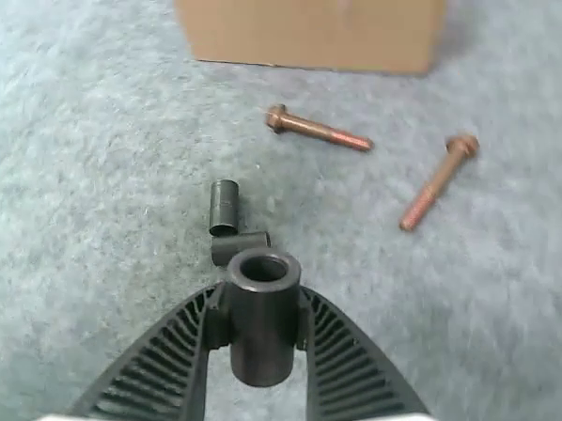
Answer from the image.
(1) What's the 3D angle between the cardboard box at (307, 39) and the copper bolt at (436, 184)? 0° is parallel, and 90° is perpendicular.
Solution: 66 deg.
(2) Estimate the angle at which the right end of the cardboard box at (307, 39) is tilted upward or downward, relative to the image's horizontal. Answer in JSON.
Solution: {"direction": "down", "degrees": 1}
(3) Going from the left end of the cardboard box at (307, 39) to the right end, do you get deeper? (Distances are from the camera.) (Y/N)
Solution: N
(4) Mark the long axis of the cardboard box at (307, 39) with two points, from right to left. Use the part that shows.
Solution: (439, 42) and (177, 35)
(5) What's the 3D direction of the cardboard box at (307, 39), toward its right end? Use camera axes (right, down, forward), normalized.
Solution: x=0.95, y=0.13, z=-0.27
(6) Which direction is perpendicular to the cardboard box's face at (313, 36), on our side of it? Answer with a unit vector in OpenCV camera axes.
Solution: x=-0.24, y=0.86, z=-0.44
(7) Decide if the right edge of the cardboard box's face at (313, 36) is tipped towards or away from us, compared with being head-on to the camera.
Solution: Towards.
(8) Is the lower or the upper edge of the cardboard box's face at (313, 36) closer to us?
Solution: Upper.
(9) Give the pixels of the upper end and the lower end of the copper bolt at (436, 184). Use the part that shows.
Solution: (471, 134) and (403, 230)
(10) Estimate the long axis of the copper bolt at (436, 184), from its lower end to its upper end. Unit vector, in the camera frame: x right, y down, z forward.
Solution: x=0.60, y=-0.75, z=0.26
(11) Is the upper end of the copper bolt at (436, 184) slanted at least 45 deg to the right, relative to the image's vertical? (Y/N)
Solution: N
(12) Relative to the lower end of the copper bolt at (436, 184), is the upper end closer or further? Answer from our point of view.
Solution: Further.
